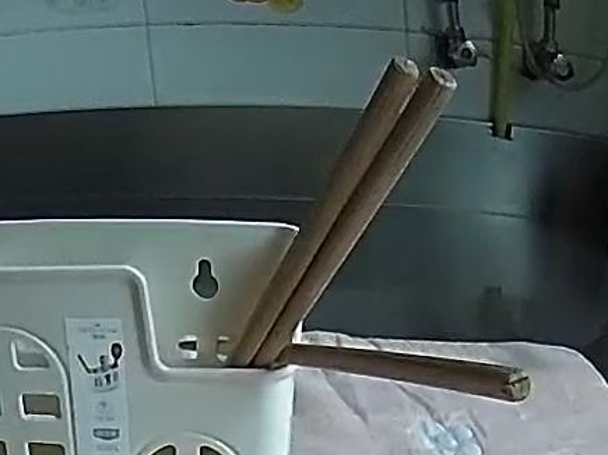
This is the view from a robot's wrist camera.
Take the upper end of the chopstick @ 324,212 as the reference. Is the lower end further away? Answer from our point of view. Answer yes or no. yes
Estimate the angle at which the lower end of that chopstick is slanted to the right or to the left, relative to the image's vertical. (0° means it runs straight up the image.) 31 degrees left
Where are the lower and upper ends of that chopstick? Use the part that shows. 231,364 and 412,61
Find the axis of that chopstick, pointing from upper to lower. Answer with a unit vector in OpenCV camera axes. (-0.41, 0.67, 0.61)
